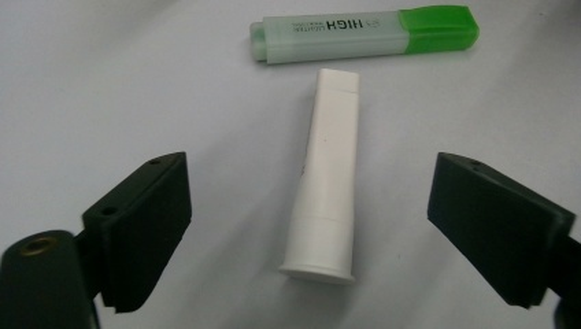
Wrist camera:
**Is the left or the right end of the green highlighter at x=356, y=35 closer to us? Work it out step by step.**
Ends: right x=479, y=26; left x=251, y=44
Axis, left to right (right, down, forward): x=0.99, y=-0.11, z=0.08
Result: the left end

